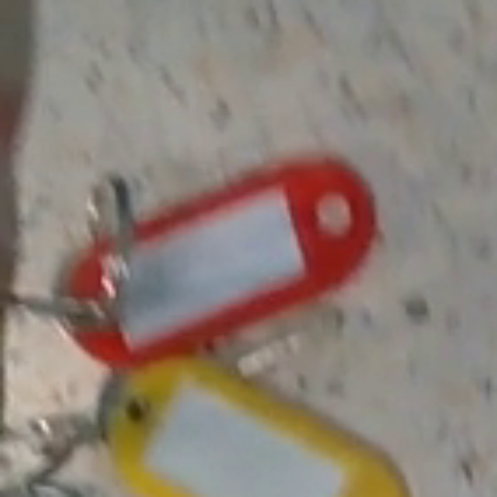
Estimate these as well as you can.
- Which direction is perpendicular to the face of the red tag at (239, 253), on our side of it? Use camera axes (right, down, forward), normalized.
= (-0.36, -0.31, -0.88)
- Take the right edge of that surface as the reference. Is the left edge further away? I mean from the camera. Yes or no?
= Yes
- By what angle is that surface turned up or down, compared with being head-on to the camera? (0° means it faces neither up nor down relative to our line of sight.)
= 19 degrees up
